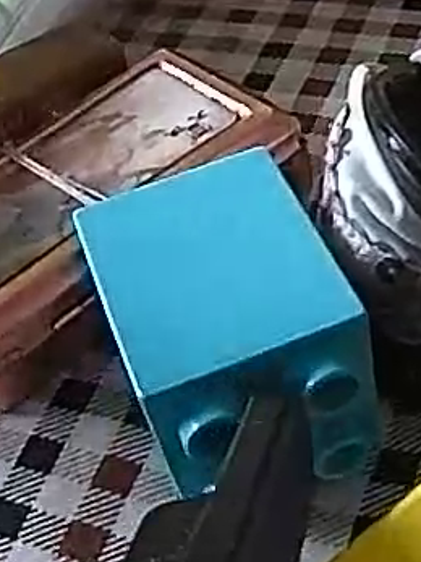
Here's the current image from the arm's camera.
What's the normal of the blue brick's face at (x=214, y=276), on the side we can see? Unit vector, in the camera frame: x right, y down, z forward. (-0.20, -0.67, -0.71)
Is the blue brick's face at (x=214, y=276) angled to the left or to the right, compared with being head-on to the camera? Left.
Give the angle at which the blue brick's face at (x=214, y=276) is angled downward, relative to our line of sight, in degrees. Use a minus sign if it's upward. -44
